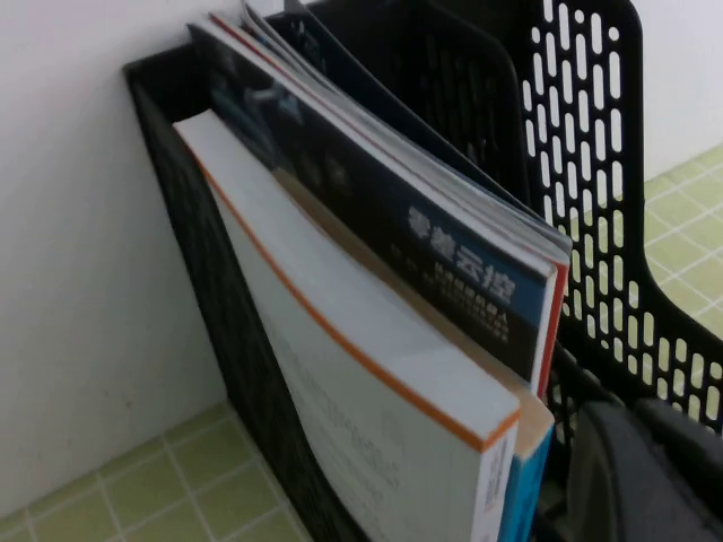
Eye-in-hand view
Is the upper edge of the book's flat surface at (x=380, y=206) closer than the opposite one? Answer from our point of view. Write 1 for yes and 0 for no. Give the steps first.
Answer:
Normal (right, down, forward): x=-0.83, y=0.40, z=-0.38
Result: 1
